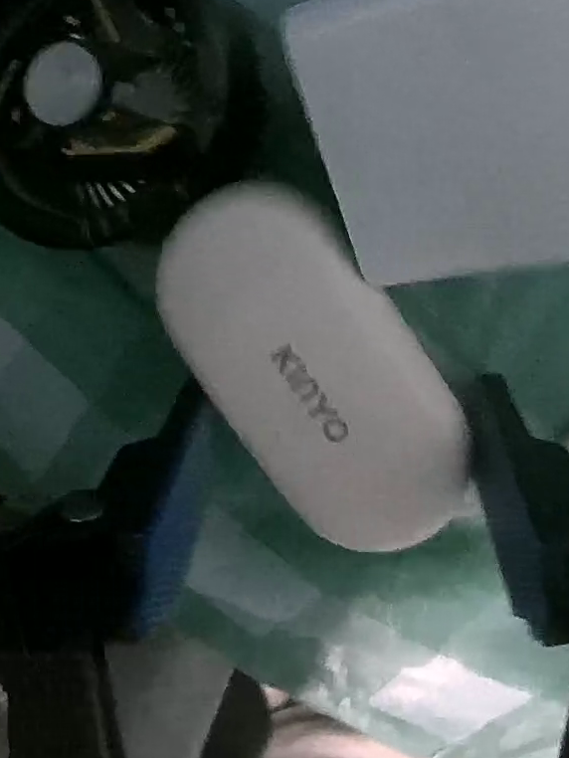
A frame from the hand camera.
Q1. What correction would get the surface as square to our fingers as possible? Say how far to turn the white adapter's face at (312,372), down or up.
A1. turn it 10° down

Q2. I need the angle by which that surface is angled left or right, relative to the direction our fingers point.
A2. 4° left

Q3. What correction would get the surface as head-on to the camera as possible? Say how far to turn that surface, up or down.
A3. turn it 17° up

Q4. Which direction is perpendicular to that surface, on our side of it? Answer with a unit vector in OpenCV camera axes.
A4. [-0.16, 0.30, -0.94]

